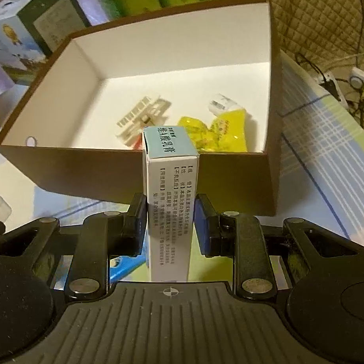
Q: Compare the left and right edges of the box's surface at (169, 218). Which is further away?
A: Right
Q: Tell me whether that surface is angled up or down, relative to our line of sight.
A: Down
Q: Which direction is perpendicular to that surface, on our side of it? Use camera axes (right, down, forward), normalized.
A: x=0.16, y=0.60, z=-0.78
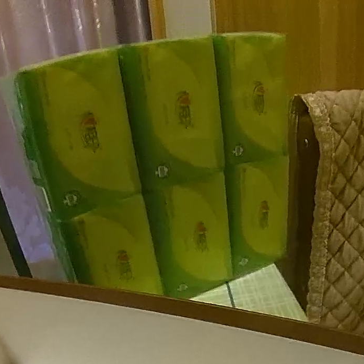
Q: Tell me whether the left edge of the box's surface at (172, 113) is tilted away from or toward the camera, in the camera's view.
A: Toward
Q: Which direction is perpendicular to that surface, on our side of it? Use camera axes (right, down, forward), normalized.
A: x=0.44, y=0.26, z=-0.86
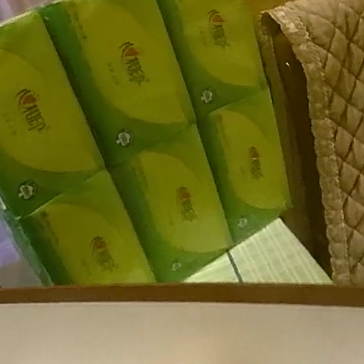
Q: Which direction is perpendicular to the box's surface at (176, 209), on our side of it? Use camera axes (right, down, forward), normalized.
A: x=0.53, y=0.25, z=-0.81
